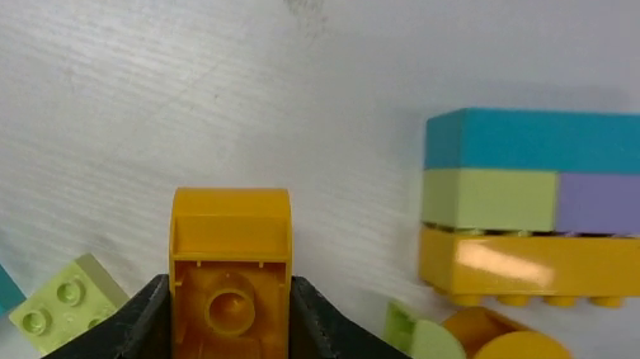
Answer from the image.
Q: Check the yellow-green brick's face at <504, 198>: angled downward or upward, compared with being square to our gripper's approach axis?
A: Upward
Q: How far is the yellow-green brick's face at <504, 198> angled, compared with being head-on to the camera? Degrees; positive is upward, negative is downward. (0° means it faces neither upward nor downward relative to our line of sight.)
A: -3
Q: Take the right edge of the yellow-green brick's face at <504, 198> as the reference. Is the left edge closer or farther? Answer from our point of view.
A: Closer
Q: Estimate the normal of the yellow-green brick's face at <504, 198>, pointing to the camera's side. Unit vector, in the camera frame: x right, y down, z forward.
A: (0.16, 0.01, -0.99)
